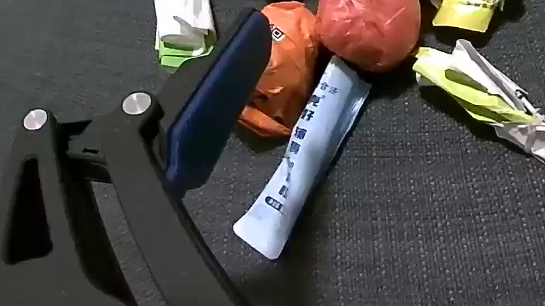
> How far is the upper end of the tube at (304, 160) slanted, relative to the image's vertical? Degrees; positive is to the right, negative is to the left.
27
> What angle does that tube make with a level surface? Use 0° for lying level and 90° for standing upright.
1°
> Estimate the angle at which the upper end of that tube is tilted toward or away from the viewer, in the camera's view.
away by 9°
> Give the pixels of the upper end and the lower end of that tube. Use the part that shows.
(353, 65) and (257, 252)
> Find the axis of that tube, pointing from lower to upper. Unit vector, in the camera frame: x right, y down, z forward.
x=0.49, y=-0.86, z=0.13
